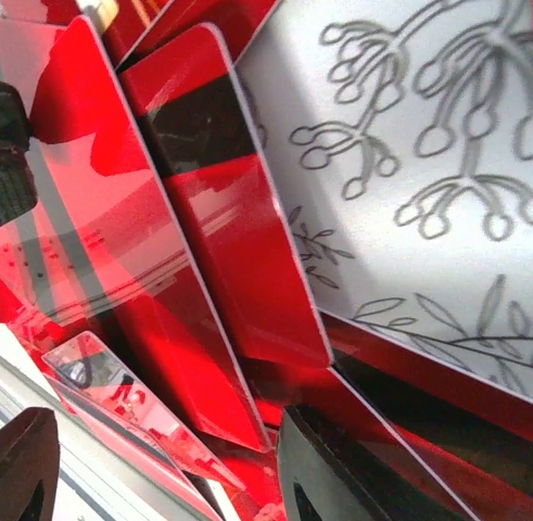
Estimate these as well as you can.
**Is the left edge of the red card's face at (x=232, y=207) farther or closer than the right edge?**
Farther.

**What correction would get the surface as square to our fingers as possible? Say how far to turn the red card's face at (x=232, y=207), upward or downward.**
Turn it up by 13 degrees.

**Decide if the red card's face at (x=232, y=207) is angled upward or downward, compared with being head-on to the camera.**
Down.

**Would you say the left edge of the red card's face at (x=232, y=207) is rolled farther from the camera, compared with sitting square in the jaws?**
Yes.

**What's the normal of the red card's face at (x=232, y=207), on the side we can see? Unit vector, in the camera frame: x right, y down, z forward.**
x=-0.49, y=0.49, z=-0.72

